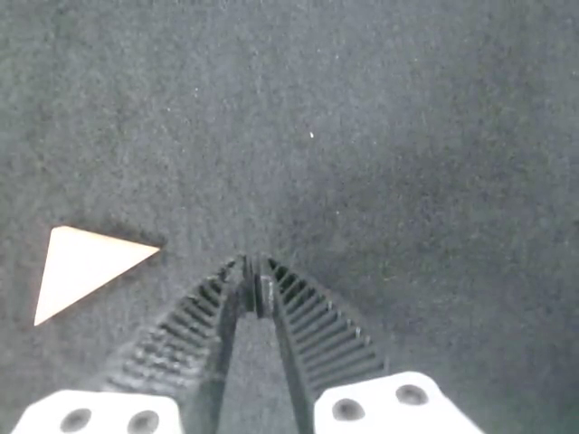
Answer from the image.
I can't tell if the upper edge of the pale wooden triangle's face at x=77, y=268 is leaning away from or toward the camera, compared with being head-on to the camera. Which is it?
Toward.
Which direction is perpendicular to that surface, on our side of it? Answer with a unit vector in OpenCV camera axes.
(0.02, 0.08, -1.00)
